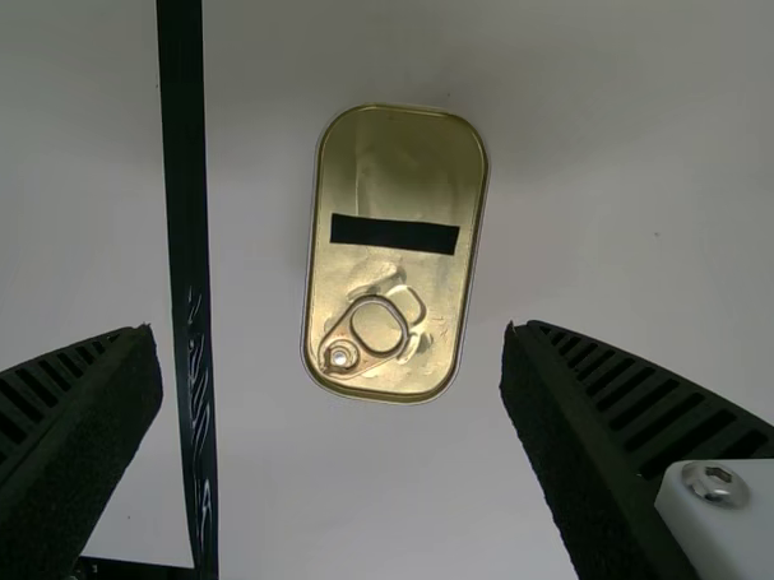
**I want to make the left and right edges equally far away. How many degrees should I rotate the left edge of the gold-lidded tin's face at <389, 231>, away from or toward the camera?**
turn it 2° toward the camera

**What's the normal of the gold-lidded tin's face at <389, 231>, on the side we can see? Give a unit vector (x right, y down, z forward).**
x=-0.04, y=0.21, z=-0.98

